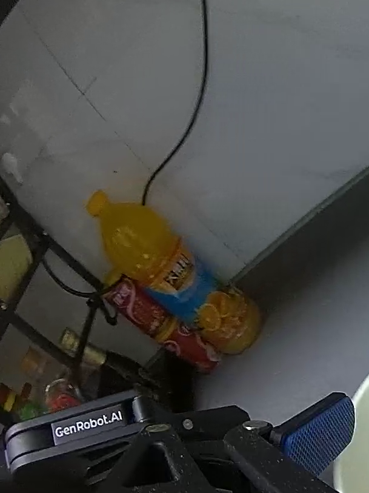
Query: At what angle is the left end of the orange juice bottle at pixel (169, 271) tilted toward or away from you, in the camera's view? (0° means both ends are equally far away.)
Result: 10° toward.
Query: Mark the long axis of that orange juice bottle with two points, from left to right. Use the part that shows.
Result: (91, 196) and (254, 340)
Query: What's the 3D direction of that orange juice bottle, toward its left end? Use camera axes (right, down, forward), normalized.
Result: (-0.76, -0.63, -0.17)
